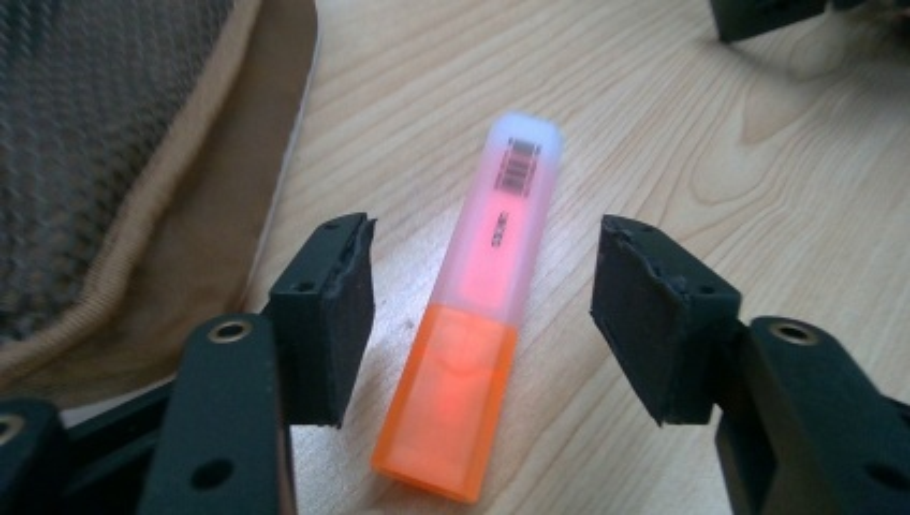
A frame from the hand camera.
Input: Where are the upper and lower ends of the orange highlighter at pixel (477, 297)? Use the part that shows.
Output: (530, 116) and (421, 488)
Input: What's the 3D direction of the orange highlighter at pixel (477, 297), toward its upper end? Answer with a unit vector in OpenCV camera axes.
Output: (0.27, -0.80, 0.53)
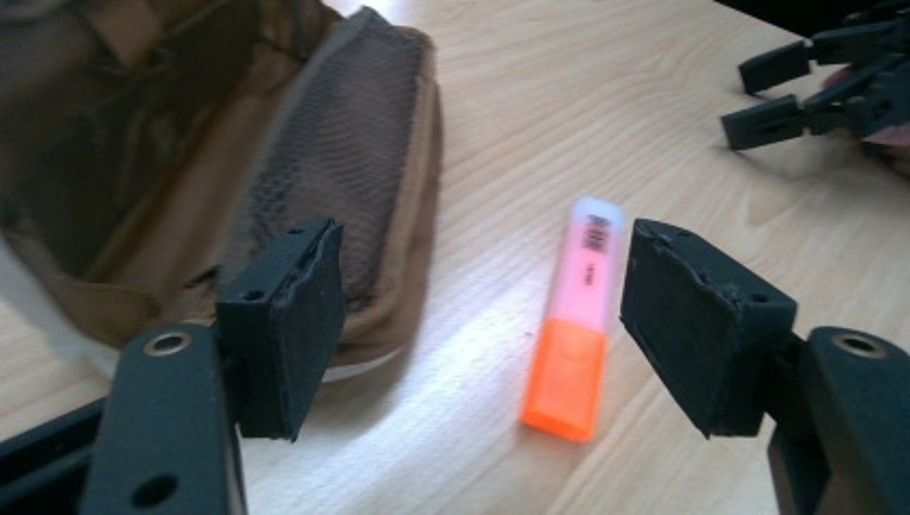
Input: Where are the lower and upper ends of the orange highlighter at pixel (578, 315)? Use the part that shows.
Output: (555, 435) and (599, 199)
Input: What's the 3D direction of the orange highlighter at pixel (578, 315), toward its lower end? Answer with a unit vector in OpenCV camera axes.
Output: (-0.31, 0.71, -0.63)
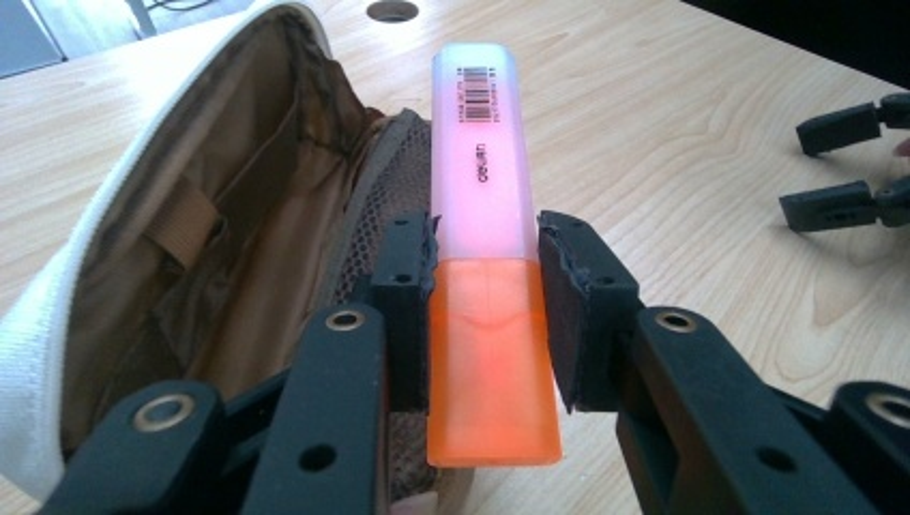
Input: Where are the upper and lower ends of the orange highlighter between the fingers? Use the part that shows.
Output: (475, 42) and (493, 465)
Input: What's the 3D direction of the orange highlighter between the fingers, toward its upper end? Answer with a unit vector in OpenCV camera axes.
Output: (0.00, -0.87, 0.50)
